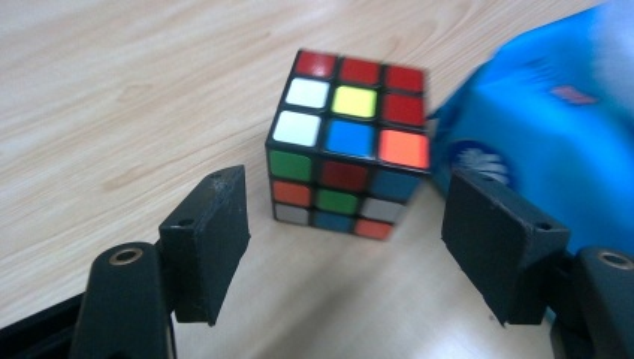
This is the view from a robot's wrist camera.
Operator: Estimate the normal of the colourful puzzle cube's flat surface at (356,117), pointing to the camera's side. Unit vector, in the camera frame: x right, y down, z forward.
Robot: (0.07, -0.54, -0.84)
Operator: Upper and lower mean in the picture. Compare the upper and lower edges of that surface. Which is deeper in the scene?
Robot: the upper edge
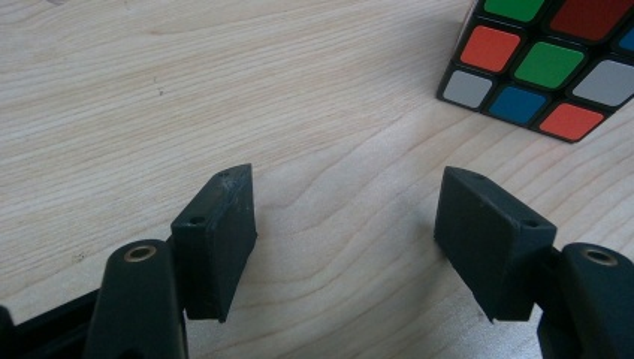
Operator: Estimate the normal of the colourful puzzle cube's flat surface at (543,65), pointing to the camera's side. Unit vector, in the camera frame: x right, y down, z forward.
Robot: (-0.41, 0.78, -0.48)
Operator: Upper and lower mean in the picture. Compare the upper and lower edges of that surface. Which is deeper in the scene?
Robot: the lower edge
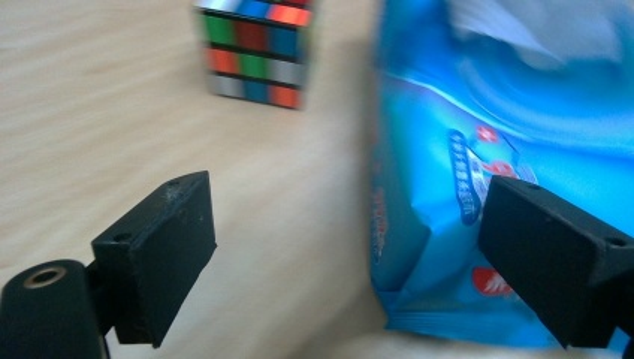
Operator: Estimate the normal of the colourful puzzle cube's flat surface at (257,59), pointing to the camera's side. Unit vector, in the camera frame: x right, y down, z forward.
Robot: (-0.19, 0.80, -0.57)
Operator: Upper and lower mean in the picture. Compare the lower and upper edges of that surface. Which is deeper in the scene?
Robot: the lower edge
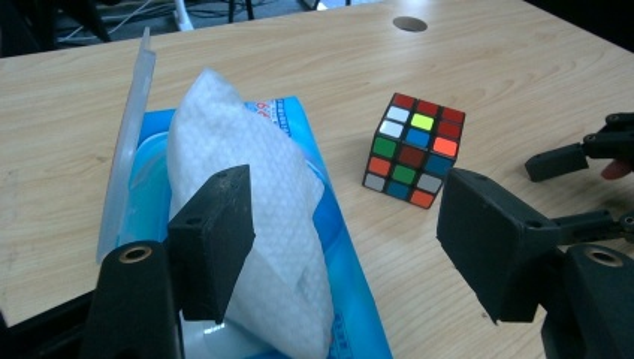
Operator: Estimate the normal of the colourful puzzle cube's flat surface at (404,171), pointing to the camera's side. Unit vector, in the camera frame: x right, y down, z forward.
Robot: (-0.40, 0.67, -0.63)
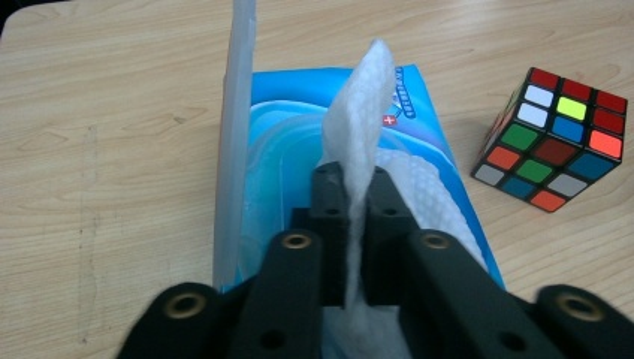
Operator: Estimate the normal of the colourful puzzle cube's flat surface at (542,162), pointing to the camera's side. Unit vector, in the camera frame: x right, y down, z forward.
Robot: (-0.52, 0.69, -0.51)
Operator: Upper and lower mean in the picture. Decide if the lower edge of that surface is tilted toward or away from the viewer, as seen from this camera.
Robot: away from the viewer
